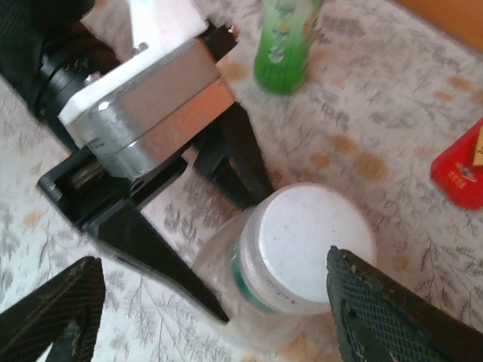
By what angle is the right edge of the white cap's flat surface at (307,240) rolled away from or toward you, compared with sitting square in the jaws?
6° away
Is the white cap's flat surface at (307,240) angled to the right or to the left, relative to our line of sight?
Right
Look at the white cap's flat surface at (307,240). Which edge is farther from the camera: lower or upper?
Upper
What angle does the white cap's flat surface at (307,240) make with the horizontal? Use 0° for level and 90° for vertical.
10°
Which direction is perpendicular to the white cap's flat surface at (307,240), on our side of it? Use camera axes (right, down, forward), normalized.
x=0.17, y=-0.38, z=-0.91
